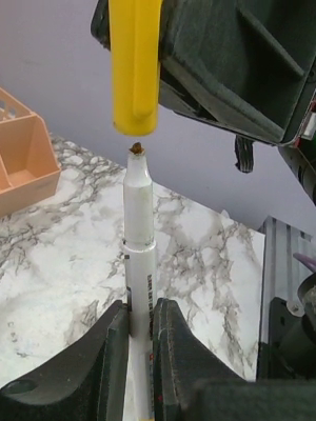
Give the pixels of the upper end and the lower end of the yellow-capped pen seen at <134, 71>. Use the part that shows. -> <131, 0> and <137, 135>
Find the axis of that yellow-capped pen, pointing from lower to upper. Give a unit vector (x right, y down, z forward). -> x=-0.01, y=-0.86, z=-0.51
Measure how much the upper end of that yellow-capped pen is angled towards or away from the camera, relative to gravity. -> 5° away
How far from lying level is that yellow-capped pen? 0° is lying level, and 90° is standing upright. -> 67°
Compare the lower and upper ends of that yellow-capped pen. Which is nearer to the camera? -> upper
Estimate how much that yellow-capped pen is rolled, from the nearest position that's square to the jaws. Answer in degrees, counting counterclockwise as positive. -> 0
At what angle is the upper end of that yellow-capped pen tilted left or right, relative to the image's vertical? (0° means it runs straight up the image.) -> 2° left
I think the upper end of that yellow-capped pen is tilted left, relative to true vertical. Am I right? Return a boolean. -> true
